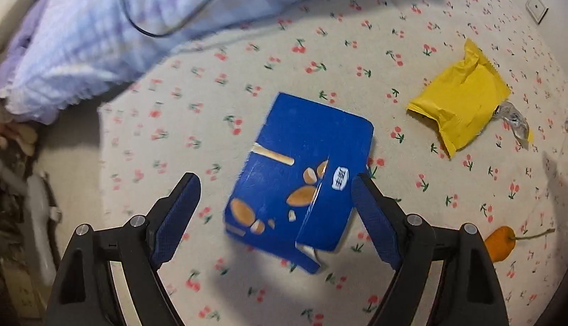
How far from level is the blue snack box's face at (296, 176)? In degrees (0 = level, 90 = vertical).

6°

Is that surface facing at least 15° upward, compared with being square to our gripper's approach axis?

Yes

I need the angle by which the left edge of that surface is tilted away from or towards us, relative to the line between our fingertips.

Away by 6°

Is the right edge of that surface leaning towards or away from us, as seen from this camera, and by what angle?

0°

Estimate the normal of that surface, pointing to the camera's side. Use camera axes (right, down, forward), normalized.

(-0.07, -0.20, -0.98)

